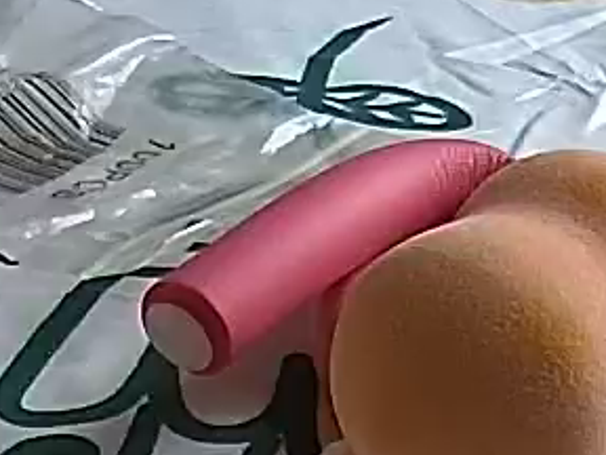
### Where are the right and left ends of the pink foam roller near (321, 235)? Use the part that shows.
(493, 132) and (153, 345)

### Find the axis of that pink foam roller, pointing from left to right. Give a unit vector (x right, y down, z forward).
x=0.60, y=-0.38, z=0.71

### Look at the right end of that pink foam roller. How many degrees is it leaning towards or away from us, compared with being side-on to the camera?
47 degrees away from us

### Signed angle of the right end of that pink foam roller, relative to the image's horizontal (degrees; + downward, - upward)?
-32

